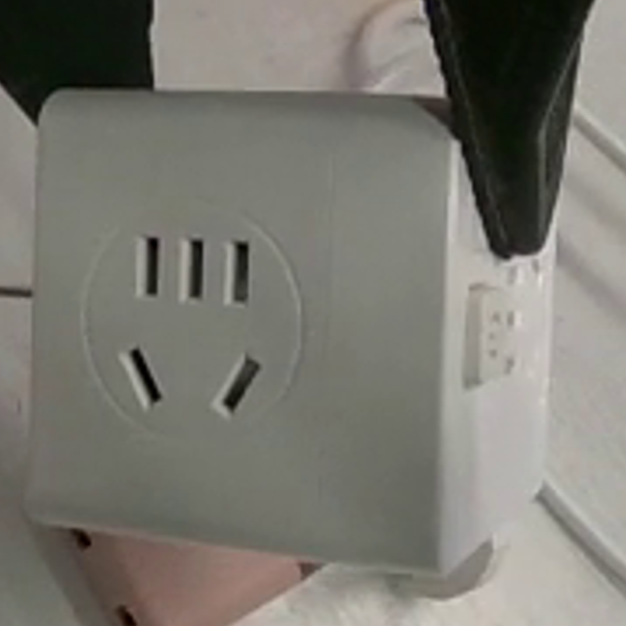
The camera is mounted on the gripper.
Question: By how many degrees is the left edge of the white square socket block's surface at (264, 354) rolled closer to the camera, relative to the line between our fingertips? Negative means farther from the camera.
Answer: -16

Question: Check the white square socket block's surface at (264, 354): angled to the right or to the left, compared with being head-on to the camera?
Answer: left

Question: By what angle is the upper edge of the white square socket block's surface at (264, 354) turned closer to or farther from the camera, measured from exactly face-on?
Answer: 5 degrees closer

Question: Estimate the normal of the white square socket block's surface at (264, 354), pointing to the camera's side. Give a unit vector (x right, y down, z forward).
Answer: [-0.31, 0.06, -0.95]

